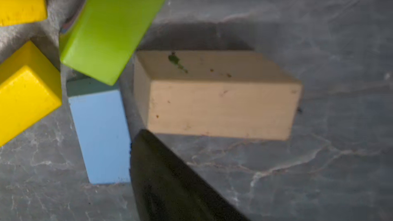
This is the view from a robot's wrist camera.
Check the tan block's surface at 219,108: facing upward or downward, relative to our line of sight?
Down.
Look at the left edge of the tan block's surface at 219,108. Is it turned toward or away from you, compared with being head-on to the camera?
Toward.
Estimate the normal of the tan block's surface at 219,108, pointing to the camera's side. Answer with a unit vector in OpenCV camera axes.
[0.36, 0.59, -0.73]
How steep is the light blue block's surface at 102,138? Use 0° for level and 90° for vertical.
2 degrees.
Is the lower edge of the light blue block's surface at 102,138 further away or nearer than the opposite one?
Further away.
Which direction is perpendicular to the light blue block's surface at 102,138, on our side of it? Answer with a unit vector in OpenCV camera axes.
[0.31, 0.59, -0.75]
